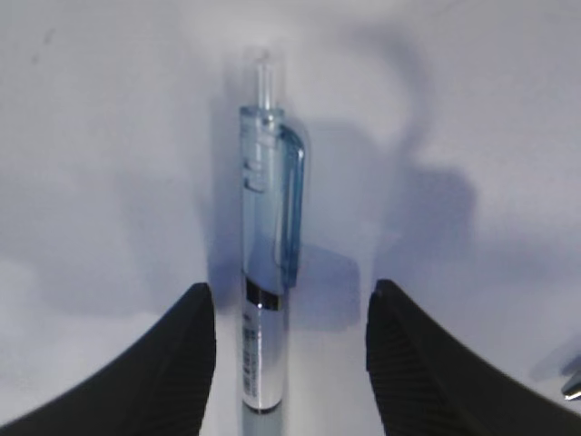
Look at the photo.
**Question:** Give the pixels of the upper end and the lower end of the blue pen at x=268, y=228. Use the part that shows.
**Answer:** x=269, y=54 and x=267, y=413

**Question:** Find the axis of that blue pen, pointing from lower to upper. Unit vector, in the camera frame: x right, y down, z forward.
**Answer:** [0.02, -0.96, -0.28]

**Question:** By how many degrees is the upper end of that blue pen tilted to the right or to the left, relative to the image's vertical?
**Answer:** 0°

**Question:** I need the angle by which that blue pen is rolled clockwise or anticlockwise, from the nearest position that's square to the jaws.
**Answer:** 1° clockwise

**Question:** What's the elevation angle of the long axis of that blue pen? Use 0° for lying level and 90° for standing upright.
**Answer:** 5°

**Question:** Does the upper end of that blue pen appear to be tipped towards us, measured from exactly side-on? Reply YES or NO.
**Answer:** YES

